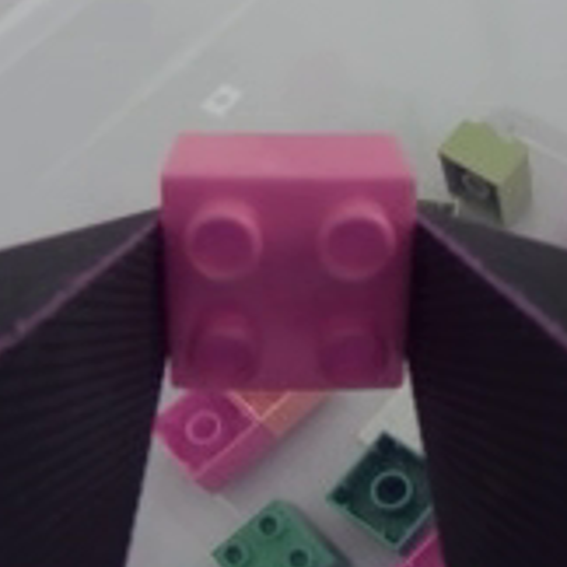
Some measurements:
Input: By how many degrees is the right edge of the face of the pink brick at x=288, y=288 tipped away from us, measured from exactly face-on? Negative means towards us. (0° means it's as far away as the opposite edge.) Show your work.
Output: Normal (right, down, forward): (0.01, 0.44, -0.90)
Result: 1
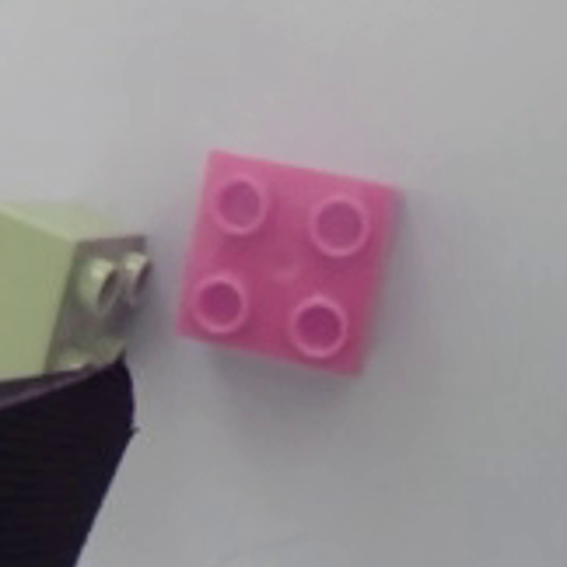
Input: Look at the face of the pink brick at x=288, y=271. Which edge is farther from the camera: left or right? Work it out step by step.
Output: Normal (right, down, forward): (-0.17, 0.10, -0.98)
Result: left
